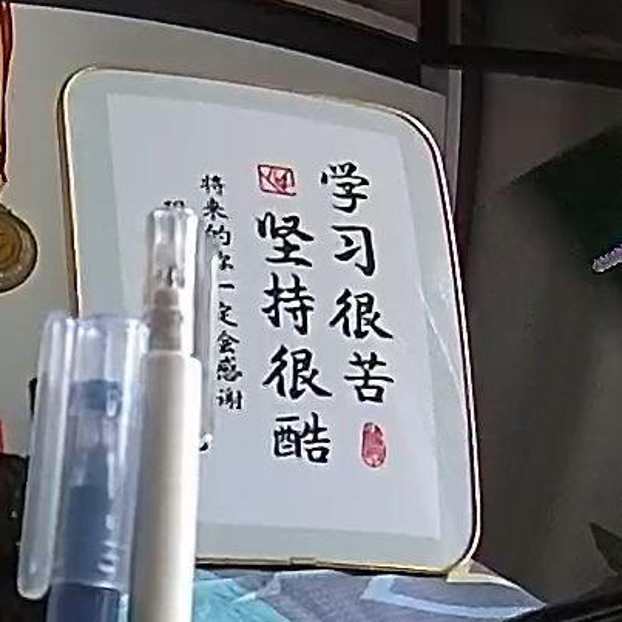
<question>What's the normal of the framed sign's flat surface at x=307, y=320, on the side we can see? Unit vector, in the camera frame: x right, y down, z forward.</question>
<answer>[0.40, -0.30, -0.87]</answer>
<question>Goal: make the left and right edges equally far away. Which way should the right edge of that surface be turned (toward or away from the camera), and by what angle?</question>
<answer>Turn it toward the camera by 25 degrees</answer>
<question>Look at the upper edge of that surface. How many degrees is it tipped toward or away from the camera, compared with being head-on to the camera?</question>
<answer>Away by 18 degrees</answer>
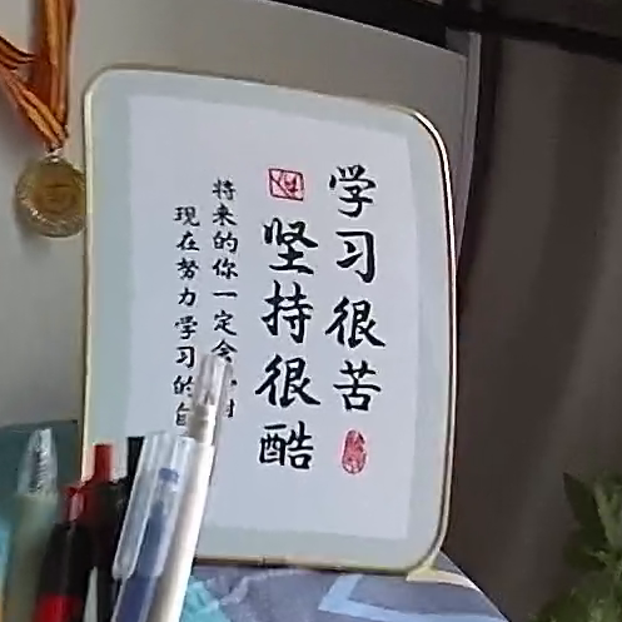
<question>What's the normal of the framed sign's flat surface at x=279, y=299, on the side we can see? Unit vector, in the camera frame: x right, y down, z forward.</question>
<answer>[0.34, -0.13, -0.93]</answer>
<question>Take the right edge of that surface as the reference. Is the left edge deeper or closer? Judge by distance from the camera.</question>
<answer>Closer</answer>
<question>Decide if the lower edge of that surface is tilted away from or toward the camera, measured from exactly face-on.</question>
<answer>Toward</answer>
